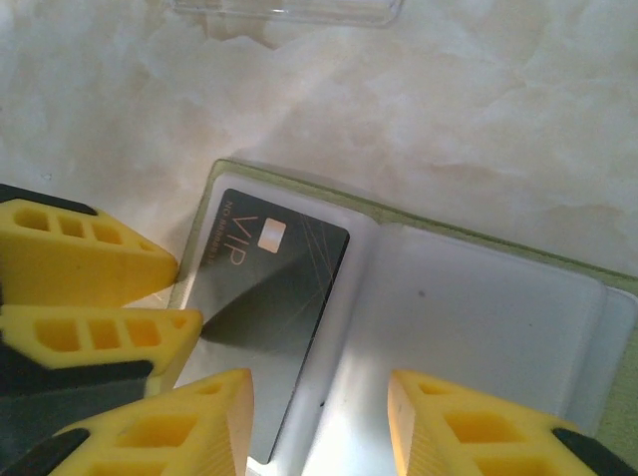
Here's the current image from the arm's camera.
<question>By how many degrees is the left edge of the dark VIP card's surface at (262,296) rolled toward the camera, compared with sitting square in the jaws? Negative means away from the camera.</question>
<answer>-20</answer>
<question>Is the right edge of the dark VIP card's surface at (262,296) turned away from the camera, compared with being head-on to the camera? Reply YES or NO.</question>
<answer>NO</answer>
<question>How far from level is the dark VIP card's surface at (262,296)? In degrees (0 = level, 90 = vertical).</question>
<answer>2 degrees</answer>
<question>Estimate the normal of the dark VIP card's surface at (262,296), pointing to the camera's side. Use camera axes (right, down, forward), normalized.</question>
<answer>x=-0.35, y=-0.11, z=-0.93</answer>
